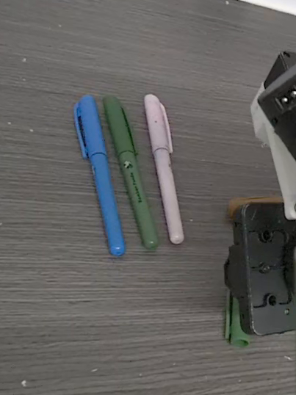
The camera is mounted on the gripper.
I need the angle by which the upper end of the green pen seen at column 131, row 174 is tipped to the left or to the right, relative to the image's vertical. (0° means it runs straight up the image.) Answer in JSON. {"direction": "left", "degrees": 15}
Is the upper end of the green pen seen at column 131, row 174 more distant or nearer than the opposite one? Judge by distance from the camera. More distant
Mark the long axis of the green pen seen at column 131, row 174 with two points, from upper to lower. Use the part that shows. column 109, row 94 and column 152, row 249
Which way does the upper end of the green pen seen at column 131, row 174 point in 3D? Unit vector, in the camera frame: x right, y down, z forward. [-0.21, -0.79, 0.58]
